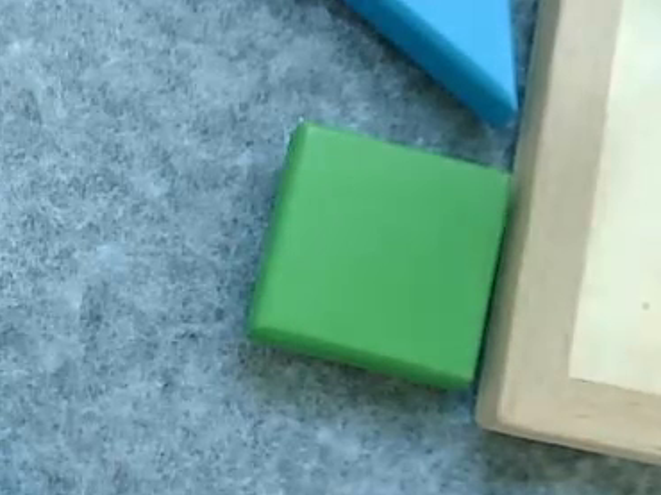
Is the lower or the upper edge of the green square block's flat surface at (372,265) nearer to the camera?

Lower

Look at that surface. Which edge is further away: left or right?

Right

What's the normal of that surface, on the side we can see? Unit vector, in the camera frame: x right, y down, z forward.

(0.28, -0.27, -0.92)

